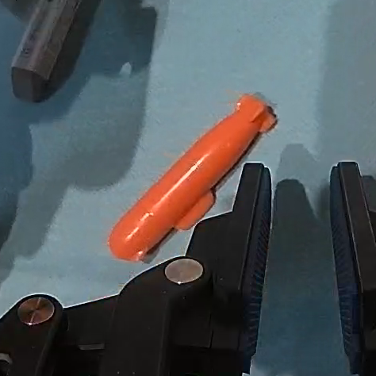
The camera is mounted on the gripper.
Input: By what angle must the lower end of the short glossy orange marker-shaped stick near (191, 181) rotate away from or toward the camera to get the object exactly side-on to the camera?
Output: Turn it toward the camera by 7 degrees.
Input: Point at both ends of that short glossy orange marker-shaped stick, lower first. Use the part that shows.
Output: (116, 257) and (266, 103)
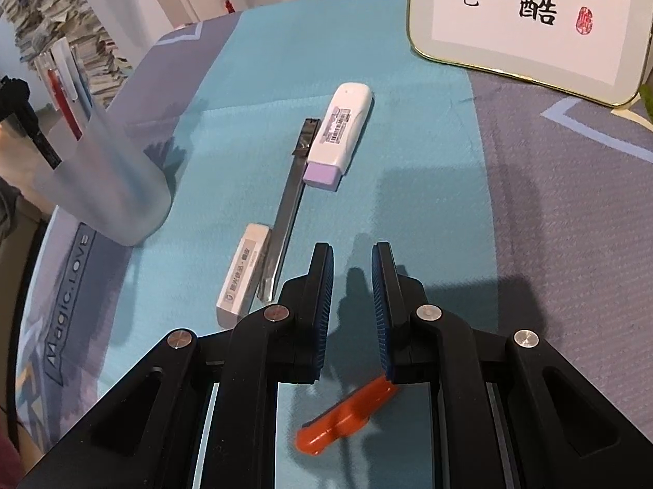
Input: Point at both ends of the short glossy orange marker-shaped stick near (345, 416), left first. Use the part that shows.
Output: (296, 448) and (392, 381)
